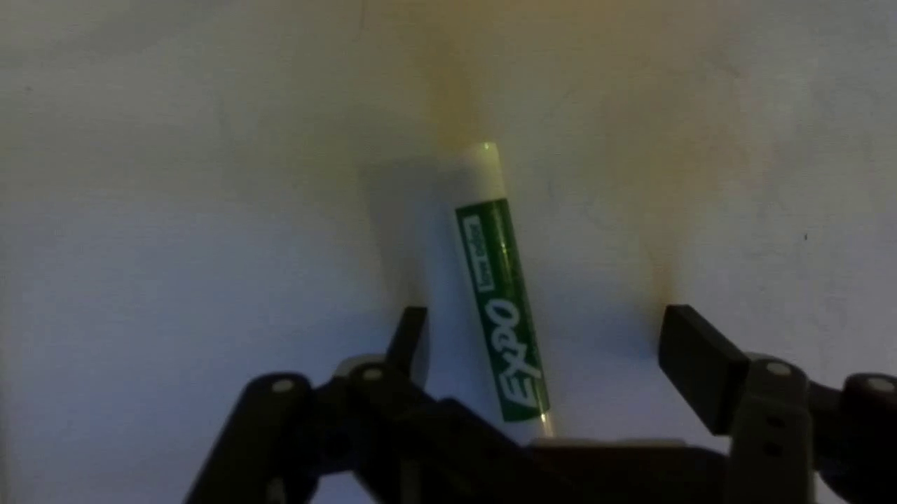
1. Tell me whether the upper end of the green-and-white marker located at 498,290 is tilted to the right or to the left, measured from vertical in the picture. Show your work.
Ends: upper 468,146; lower 529,442
Result: To the left.
